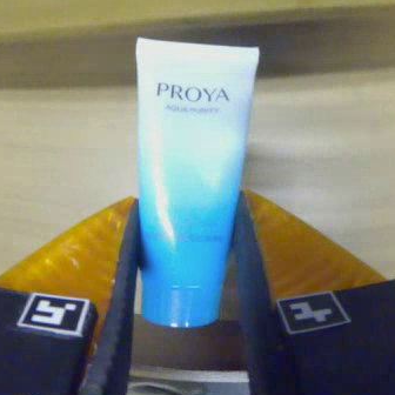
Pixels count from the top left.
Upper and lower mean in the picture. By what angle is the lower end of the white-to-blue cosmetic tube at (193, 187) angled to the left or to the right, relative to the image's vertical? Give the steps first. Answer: Ends: lower (174, 326); upper (209, 42)
Result: 7° to the left.
